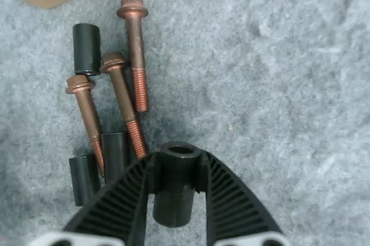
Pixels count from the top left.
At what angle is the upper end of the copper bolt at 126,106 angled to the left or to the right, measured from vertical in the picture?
Left by 18 degrees.

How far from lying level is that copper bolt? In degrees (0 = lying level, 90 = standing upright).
6 degrees.

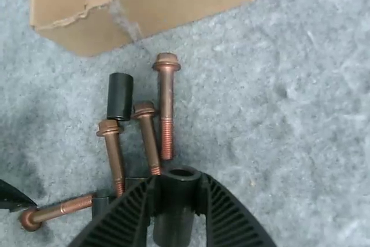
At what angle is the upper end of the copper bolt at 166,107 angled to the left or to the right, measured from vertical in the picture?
0 degrees.

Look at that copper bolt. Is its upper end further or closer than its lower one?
Further.

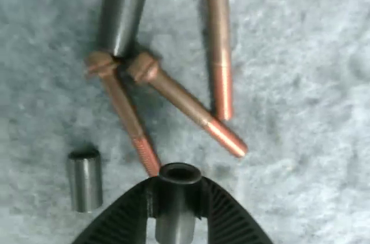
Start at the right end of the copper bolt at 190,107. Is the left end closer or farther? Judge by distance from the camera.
Closer.

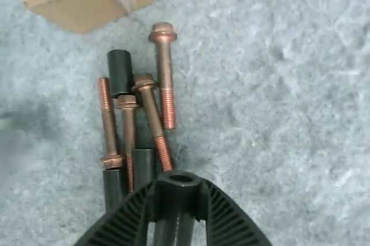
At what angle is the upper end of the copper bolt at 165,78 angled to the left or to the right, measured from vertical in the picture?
Left by 5 degrees.

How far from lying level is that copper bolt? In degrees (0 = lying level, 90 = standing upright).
7 degrees.

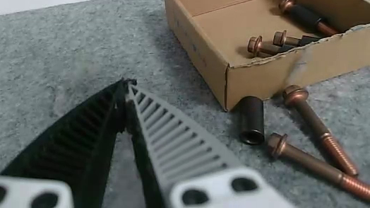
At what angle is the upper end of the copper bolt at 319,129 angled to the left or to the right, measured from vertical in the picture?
Left by 38 degrees.

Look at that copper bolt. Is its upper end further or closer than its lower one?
Further.

